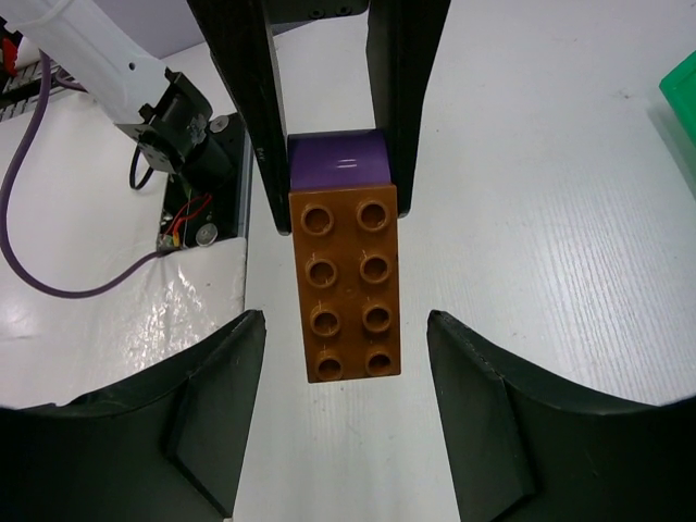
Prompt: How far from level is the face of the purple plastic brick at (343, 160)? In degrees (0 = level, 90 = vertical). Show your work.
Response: Normal (right, down, forward): (-0.01, -0.51, -0.86)
Up: (-0.32, -0.41, -0.85)
Result: 19 degrees

